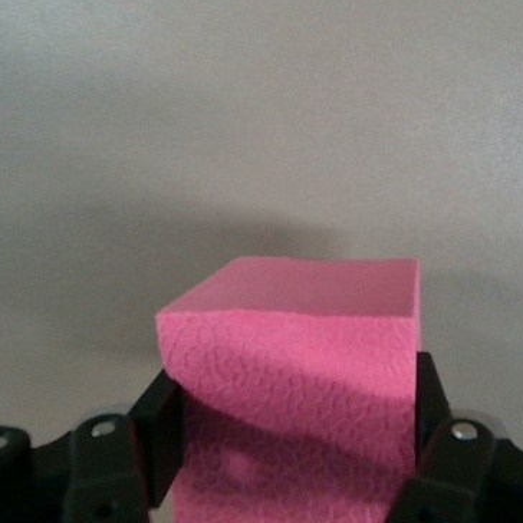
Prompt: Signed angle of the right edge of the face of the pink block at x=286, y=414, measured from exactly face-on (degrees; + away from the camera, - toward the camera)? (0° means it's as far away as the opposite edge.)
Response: -15

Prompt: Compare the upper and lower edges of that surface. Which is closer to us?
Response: Upper

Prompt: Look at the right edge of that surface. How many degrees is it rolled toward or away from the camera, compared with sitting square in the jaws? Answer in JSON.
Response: {"direction": "toward", "degrees": 8}

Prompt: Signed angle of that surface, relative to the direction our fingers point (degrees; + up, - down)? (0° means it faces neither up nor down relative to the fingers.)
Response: -1

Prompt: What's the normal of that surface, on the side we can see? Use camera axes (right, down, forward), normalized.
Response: (-0.27, 0.24, -0.93)

